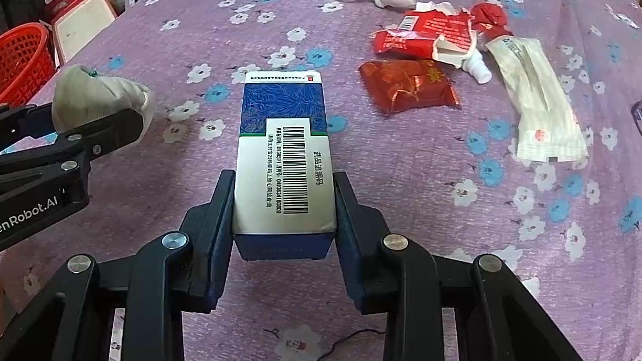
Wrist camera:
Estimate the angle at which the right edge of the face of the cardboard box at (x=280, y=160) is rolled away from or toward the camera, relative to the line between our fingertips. 1 degree toward
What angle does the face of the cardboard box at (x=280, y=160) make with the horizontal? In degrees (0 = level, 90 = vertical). 7 degrees
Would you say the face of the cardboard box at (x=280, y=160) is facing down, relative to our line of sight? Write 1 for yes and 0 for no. 0
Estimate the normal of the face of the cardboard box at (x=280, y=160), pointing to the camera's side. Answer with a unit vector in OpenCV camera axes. [0.09, -0.47, -0.88]
